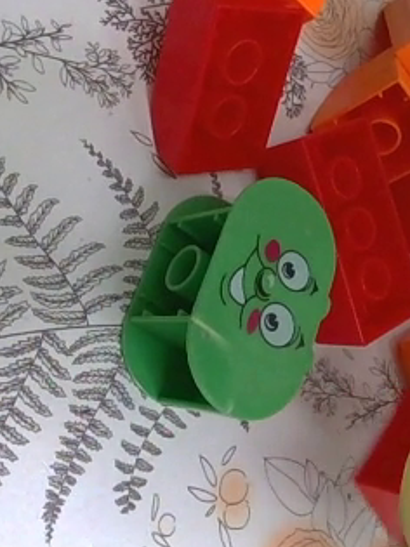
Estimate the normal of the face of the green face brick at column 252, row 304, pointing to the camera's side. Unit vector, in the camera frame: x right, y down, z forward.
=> [0.60, -0.06, -0.79]
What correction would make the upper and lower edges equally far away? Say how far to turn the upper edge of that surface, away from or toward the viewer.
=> Turn it toward the viewer by 2 deg
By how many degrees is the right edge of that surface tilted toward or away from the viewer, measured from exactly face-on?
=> Away by 41 deg
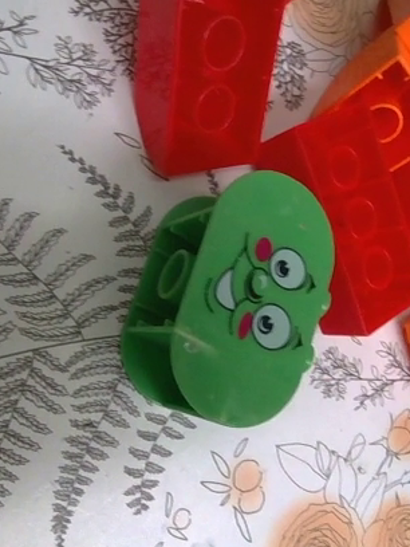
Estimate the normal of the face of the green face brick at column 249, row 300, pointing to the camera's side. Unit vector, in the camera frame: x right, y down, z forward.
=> [0.50, -0.09, -0.86]
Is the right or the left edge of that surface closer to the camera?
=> Left
